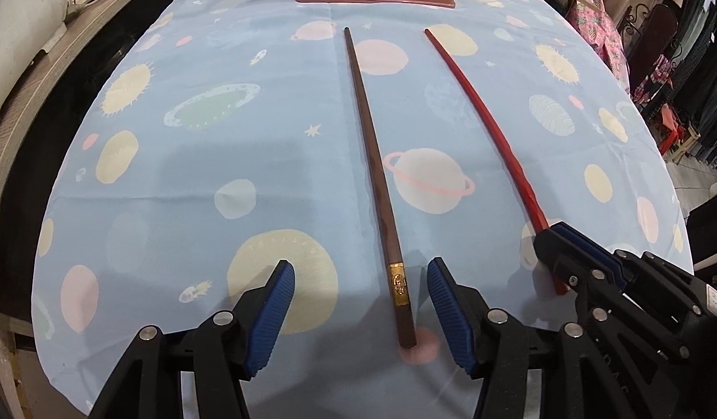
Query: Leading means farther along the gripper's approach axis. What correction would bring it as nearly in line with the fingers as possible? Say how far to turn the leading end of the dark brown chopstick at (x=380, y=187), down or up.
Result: turn it down by 47 degrees
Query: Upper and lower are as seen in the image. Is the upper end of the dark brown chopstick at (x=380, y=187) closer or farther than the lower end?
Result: farther
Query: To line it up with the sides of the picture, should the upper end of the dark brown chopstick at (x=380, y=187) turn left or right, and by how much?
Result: turn it right by 11 degrees
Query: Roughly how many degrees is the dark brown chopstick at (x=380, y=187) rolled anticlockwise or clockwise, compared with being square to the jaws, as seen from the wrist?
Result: anticlockwise by 11 degrees
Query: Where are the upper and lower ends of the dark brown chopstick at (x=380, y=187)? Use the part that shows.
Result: (x=345, y=27) and (x=409, y=348)
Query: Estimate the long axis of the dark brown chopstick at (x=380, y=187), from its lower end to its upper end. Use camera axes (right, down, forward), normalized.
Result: (-0.14, -0.91, 0.39)
